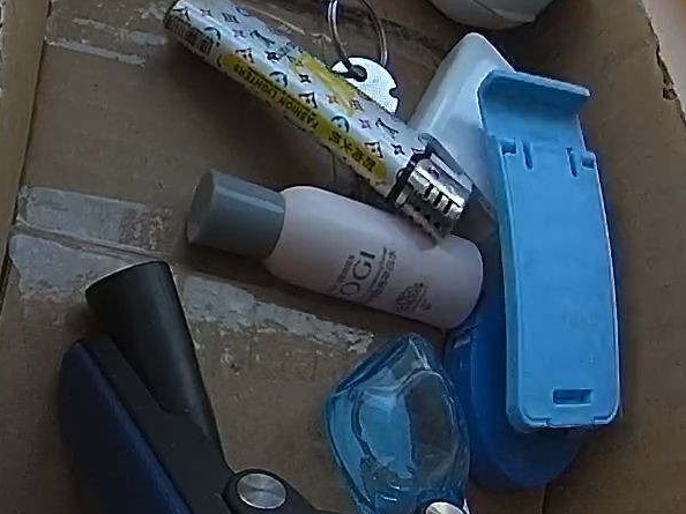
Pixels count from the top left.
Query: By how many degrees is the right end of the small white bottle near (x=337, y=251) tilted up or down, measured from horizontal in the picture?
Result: 19 degrees down
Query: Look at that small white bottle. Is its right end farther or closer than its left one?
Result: farther
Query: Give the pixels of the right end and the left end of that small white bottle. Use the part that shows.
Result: (x=477, y=300) and (x=192, y=202)
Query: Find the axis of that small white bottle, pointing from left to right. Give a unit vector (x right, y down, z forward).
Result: x=0.87, y=0.28, z=0.41
